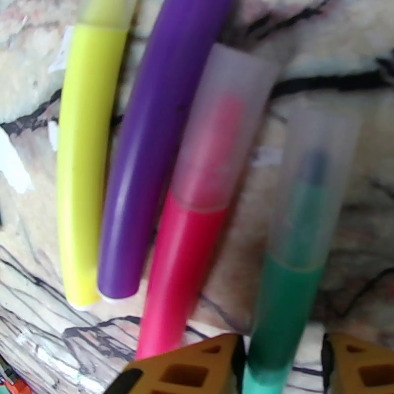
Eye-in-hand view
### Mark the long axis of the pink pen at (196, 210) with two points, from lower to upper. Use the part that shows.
(157, 365) and (249, 54)

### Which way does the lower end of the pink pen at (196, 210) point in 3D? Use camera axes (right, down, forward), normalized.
x=-0.26, y=0.85, z=0.46

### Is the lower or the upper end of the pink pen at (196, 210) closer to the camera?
upper

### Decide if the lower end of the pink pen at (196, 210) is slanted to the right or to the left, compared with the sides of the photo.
left

